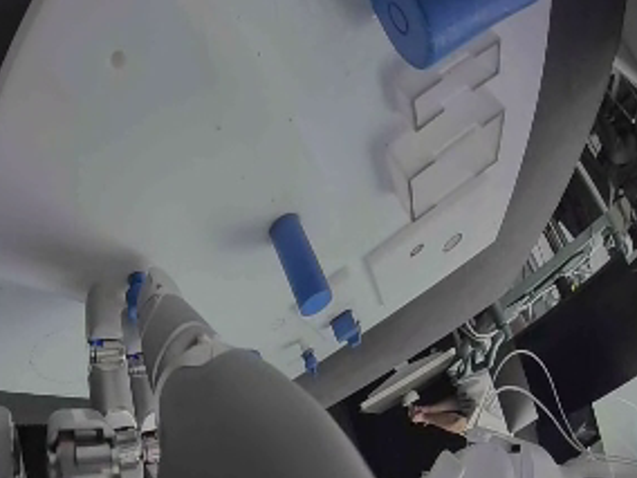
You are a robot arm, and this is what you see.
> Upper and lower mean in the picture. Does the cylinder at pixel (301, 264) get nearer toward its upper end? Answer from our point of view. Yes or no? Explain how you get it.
Ends: upper (280, 219); lower (321, 309)
Axis, lower to upper (right, down, forward): [-0.45, -0.70, 0.55]
Result: no
